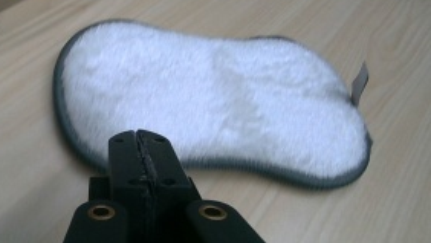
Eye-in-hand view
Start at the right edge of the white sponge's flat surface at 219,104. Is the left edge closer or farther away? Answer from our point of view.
Closer
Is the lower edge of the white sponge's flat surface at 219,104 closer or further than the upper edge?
Closer
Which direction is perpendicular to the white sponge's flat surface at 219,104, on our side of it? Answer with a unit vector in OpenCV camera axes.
x=0.41, y=-0.46, z=-0.79
